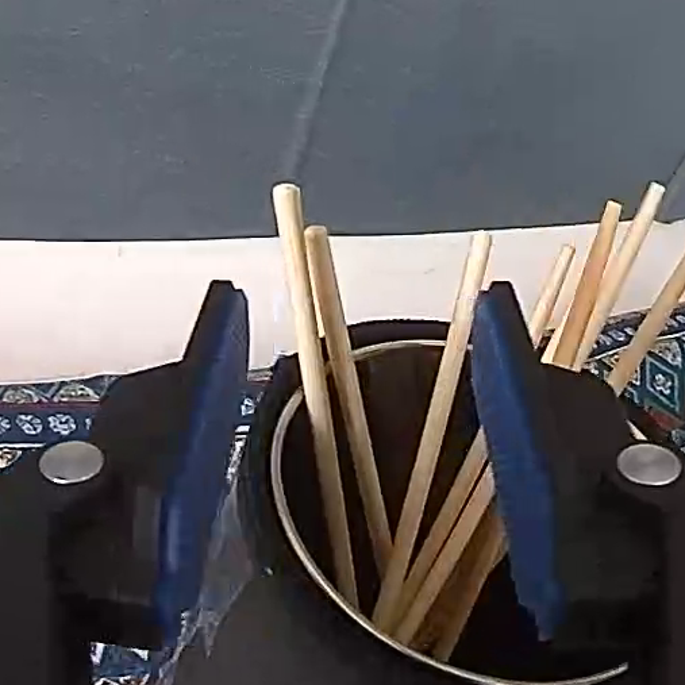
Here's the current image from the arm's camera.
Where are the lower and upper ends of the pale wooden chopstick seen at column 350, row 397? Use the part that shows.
column 389, row 568 and column 312, row 224
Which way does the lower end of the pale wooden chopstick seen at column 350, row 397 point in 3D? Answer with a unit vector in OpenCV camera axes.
(0.19, 0.90, 0.39)
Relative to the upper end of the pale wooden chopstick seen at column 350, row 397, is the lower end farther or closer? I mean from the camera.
farther
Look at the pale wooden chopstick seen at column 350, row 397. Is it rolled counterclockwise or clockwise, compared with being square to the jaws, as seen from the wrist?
counterclockwise
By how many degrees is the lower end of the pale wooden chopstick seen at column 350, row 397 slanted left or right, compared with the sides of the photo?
13 deg right
